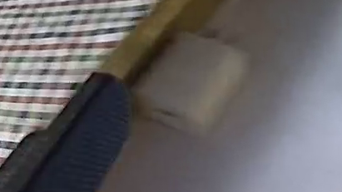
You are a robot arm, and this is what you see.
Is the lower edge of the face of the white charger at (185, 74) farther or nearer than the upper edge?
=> nearer
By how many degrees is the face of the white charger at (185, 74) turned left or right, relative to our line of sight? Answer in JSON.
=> {"direction": "left", "degrees": 14}
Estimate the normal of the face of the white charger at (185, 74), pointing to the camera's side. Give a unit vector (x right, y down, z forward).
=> (-0.21, -0.59, -0.78)
